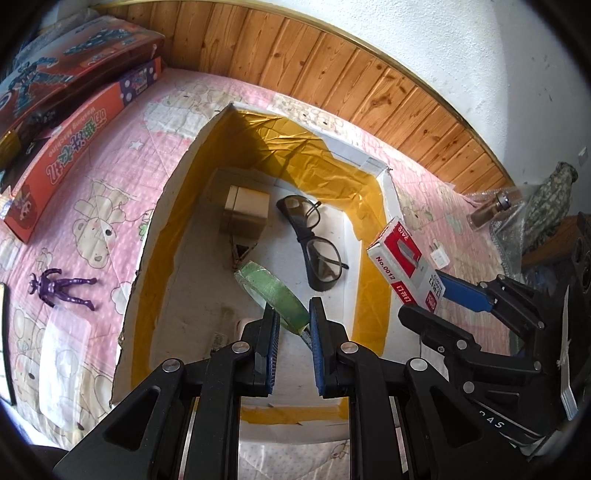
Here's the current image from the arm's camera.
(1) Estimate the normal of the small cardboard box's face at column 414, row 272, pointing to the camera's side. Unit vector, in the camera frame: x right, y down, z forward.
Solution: (0.41, -0.35, -0.84)
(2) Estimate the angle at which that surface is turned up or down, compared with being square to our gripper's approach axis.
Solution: up by 37 degrees
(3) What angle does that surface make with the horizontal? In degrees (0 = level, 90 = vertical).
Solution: 6 degrees
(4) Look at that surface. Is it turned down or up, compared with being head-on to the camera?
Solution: up
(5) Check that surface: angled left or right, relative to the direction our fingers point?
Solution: right
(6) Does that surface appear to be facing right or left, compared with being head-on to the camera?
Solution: right
